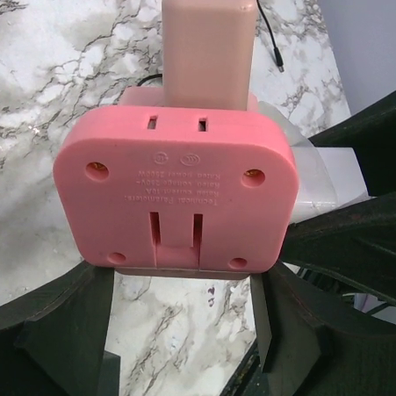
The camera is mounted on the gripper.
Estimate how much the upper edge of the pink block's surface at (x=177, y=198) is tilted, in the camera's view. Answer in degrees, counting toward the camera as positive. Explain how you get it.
Normal (right, down, forward): (-0.02, 0.67, -0.74)
Result: 42
